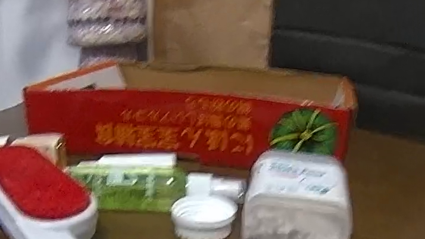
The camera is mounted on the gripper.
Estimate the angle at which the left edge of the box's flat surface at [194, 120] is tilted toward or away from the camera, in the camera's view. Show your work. Normal (right, down, forward): [-0.24, 0.26, -0.94]
Result: Away by 16 deg.
